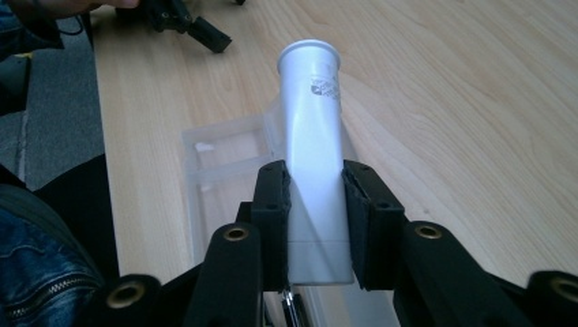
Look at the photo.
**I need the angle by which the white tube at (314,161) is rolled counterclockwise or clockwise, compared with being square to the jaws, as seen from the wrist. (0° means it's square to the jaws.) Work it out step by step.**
Ends: upper (307,40); lower (321,283)
Axis, lower to upper (right, down, forward): (-0.02, -0.93, 0.36)
Fingers: (-0.01, -0.31, 0.95)
Result: 2° counterclockwise

